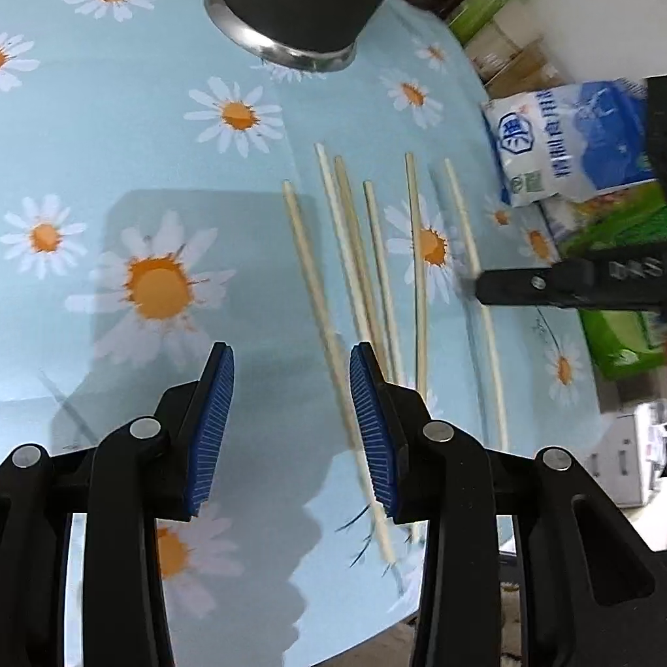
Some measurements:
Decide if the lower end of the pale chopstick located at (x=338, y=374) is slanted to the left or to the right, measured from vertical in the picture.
Right
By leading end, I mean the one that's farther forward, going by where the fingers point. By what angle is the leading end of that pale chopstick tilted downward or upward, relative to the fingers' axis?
Up by 58 degrees
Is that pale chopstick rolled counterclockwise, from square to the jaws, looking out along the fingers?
Yes
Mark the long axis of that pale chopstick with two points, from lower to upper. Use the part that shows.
(x=389, y=565) and (x=284, y=181)
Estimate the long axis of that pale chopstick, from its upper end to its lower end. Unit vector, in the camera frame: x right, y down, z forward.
x=0.27, y=0.96, z=-0.07
